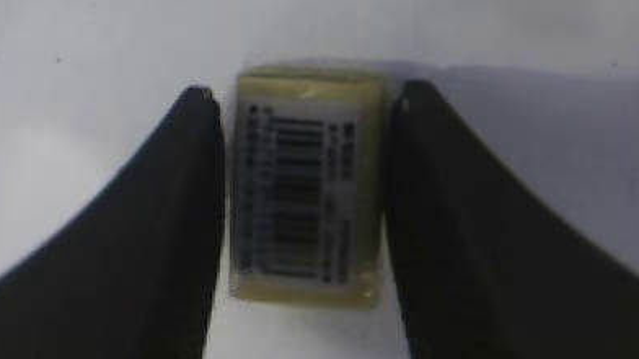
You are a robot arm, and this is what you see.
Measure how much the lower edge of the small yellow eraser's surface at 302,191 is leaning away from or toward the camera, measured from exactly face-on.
away by 14 degrees

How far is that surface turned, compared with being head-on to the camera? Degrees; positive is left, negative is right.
8

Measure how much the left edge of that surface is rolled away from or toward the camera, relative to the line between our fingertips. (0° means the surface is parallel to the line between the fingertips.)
away by 9 degrees

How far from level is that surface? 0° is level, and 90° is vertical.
3 degrees

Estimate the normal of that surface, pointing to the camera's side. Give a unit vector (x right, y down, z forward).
[-0.11, 0.23, -0.97]

